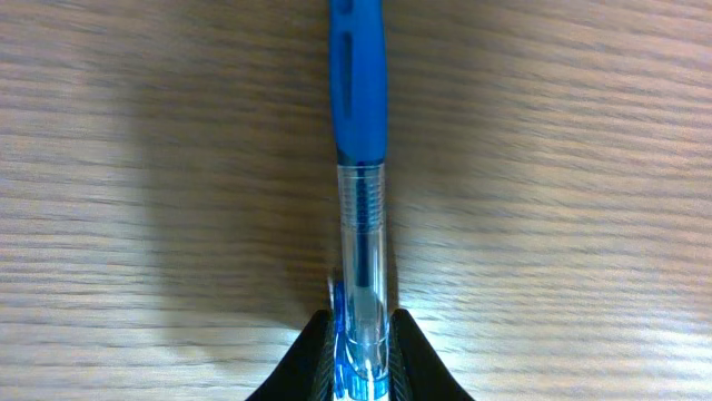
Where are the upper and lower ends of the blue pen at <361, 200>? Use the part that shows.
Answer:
<360, 0> and <361, 399>
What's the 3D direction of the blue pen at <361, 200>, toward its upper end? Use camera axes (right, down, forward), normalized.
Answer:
x=-0.01, y=-0.96, z=-0.28
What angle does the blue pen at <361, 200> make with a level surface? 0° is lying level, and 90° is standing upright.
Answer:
1 degree
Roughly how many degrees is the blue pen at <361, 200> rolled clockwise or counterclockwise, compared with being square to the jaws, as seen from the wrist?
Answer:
counterclockwise by 1 degree
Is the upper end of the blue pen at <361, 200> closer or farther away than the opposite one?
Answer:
closer
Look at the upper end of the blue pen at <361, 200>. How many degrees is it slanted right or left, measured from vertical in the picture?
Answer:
0 degrees
